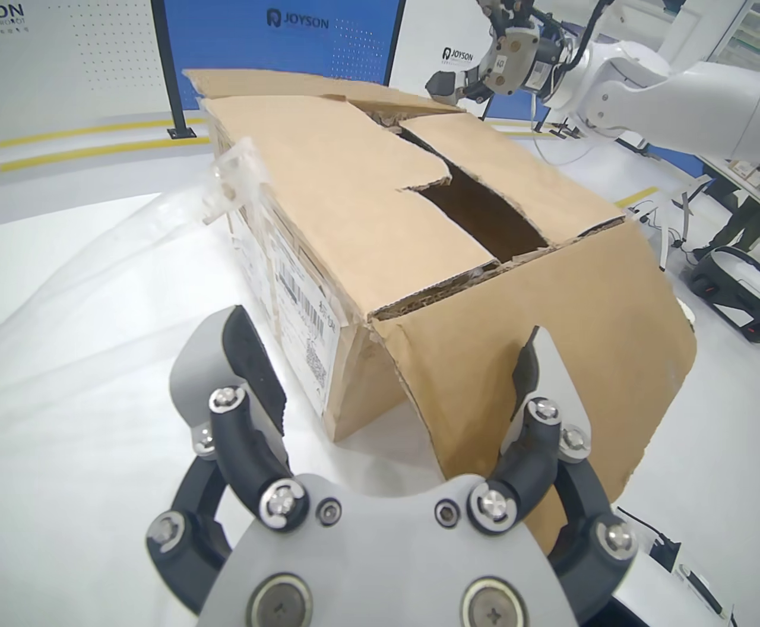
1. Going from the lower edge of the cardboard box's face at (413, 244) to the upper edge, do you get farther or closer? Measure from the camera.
farther
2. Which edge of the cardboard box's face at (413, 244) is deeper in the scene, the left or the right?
right
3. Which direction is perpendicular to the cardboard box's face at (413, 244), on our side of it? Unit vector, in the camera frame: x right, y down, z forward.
(0.21, -0.60, -0.77)
